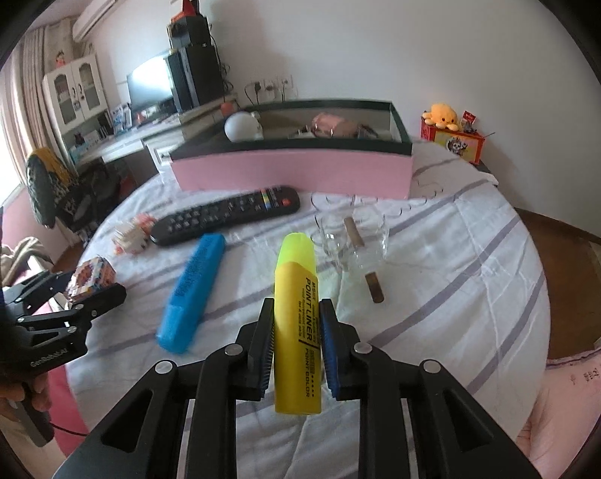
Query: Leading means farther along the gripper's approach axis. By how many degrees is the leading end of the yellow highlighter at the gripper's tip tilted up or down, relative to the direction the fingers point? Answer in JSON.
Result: {"direction": "up", "degrees": 38}
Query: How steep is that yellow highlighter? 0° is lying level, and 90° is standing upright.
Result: 8°.
